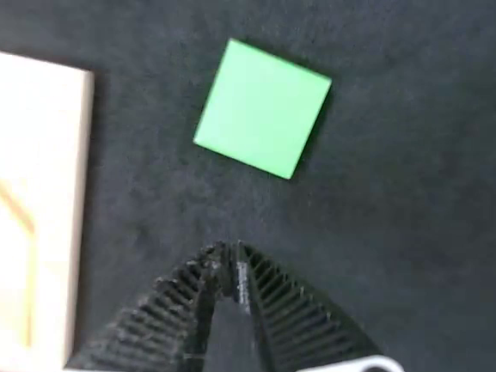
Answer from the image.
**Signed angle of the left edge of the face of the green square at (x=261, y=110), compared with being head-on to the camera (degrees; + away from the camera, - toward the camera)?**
0

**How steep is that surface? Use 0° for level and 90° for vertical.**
3 degrees

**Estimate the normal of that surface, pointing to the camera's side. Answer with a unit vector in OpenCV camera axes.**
(-0.04, 0.22, -0.97)

